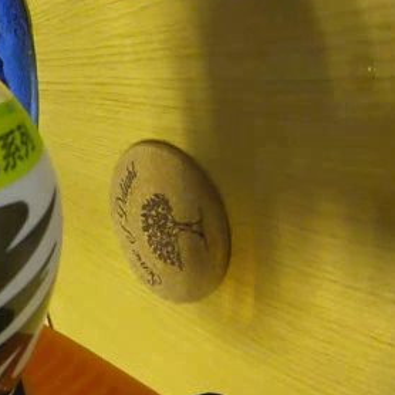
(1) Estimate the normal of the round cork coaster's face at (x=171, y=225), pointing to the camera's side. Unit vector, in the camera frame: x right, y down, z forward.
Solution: (-0.72, 0.33, -0.61)
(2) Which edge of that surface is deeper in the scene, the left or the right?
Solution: Left.
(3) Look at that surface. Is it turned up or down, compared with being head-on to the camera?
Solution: Down.
